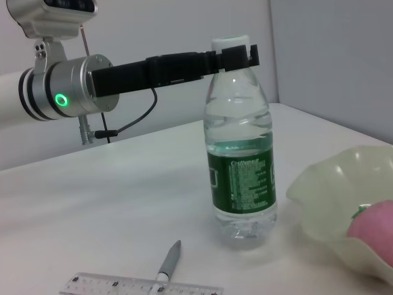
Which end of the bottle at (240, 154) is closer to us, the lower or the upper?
Upper.
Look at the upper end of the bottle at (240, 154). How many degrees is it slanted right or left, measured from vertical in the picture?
6 degrees left.
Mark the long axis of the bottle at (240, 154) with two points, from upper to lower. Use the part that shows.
(231, 68) and (249, 242)
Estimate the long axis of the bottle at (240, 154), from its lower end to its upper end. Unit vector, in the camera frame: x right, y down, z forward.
x=-0.12, y=-0.98, z=-0.19
